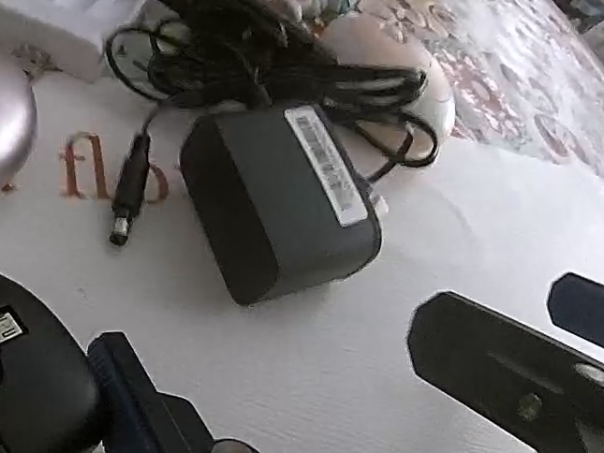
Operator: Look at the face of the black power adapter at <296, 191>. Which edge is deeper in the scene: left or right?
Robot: Right
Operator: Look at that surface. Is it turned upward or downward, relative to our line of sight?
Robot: Up
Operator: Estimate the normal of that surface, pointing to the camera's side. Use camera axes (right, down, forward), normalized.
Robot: [0.47, -0.42, -0.78]
